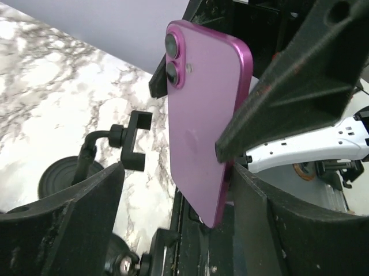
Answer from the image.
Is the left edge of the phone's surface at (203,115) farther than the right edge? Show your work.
Normal (right, down, forward): x=-0.85, y=0.31, z=-0.43
Result: Yes.
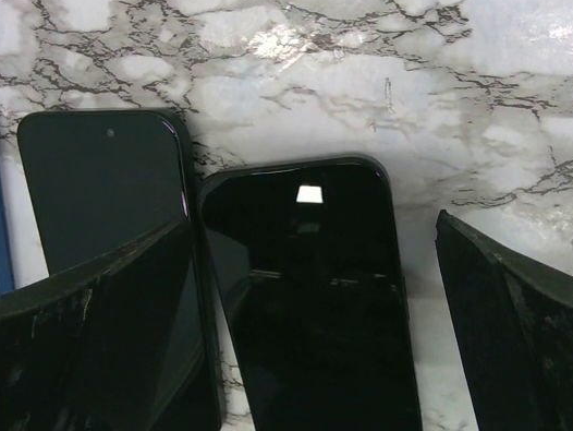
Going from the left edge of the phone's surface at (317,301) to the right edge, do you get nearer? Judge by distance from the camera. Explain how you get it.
Normal (right, down, forward): x=-0.26, y=0.37, z=-0.89
Result: Yes.
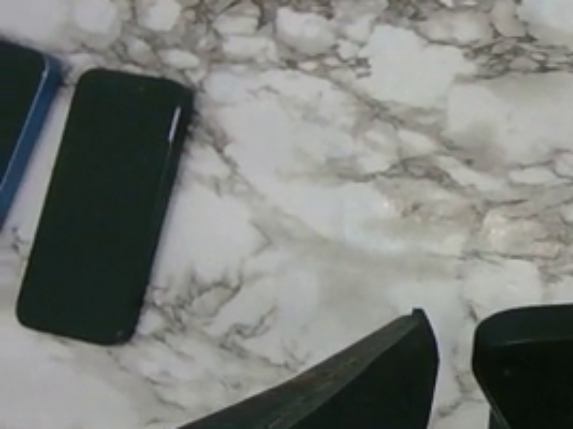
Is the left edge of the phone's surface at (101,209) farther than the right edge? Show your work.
Normal (right, down, forward): x=-0.55, y=-0.14, z=-0.82
Result: Yes.
